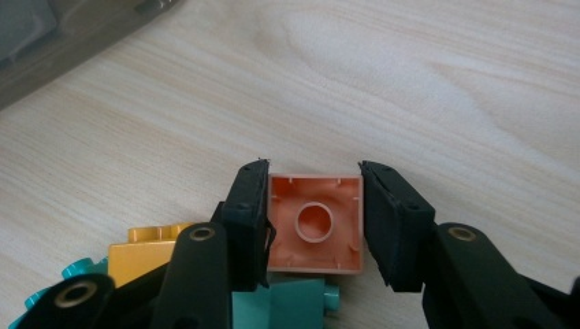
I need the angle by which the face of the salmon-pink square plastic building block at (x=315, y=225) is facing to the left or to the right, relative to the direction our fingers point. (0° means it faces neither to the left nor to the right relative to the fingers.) Left by 6 degrees
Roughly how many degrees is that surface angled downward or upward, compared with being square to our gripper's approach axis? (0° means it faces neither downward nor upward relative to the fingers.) Up by 29 degrees
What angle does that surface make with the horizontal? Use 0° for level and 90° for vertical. 2 degrees
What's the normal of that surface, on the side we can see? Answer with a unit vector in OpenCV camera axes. x=-0.08, y=-0.19, z=-0.98
